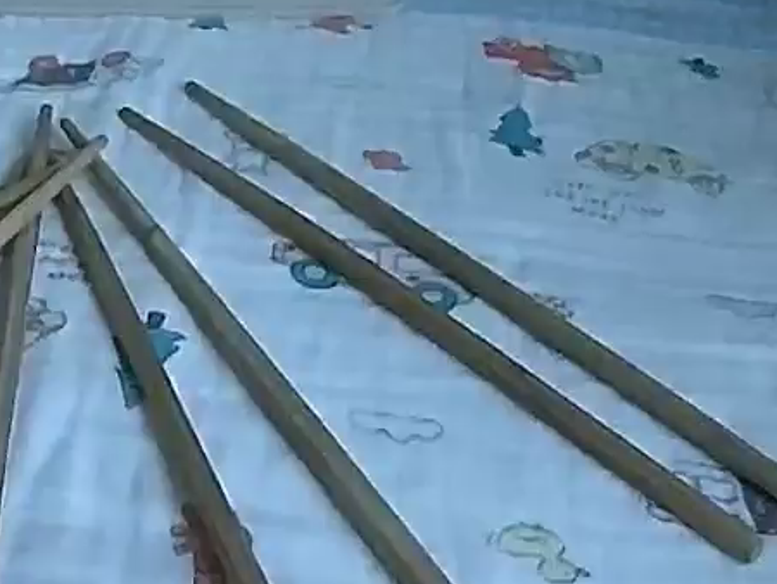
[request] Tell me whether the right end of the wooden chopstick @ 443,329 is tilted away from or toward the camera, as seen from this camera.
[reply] Toward the camera.
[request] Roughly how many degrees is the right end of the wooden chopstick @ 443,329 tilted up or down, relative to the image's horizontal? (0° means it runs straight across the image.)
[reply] 35° down.
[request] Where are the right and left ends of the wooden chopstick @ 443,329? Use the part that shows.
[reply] 754,558 and 121,111
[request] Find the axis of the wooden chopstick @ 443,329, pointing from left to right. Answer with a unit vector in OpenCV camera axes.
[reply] x=0.71, y=0.49, z=-0.50
